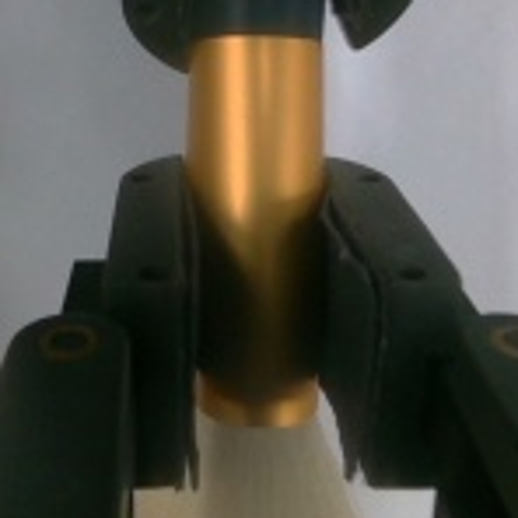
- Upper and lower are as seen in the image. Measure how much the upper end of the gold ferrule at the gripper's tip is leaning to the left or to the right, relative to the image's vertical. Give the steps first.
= Ends: upper column 253, row 38; lower column 260, row 425
Result: 1° to the left
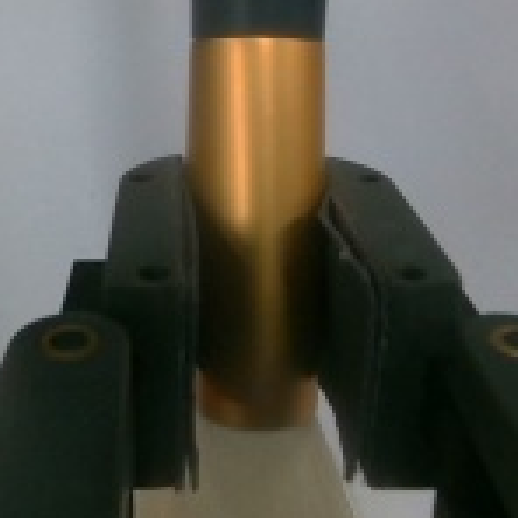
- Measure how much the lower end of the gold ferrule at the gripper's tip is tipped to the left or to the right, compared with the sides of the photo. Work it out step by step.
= Ends: lower column 264, row 425; upper column 254, row 38
Result: 1° to the right
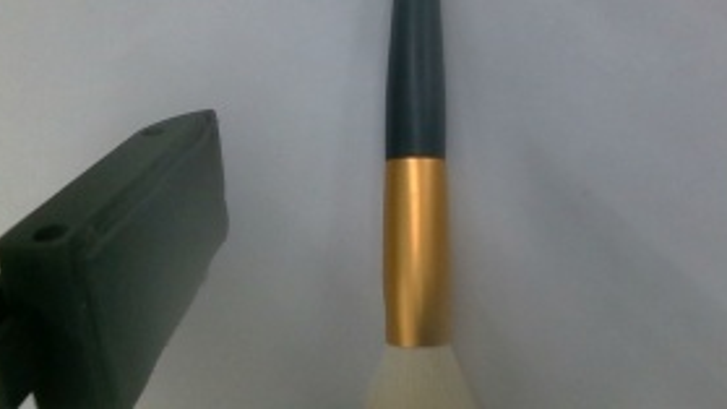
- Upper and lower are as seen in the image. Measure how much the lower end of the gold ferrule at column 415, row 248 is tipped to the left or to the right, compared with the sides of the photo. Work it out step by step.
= Ends: lower column 417, row 346; upper column 413, row 157
Result: 1° to the right
